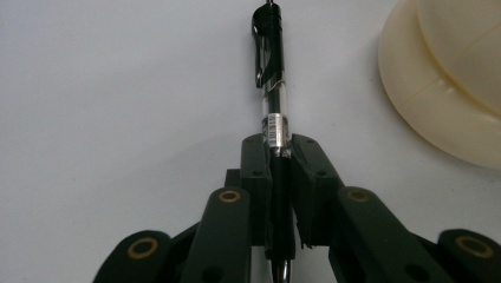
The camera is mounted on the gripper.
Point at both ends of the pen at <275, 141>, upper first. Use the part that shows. <265, 1> and <285, 282>
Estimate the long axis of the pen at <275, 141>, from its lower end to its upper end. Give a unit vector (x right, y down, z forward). x=-0.03, y=-0.93, z=0.37
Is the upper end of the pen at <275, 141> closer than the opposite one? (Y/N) N
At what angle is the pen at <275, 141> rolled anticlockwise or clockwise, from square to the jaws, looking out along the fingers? anticlockwise by 2 deg
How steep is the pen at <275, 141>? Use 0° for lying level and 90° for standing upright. 2 deg
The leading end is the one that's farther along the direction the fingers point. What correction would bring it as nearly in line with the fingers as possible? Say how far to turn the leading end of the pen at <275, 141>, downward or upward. turn it downward by 51 deg
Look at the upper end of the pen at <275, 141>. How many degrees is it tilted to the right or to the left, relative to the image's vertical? to the left by 4 deg
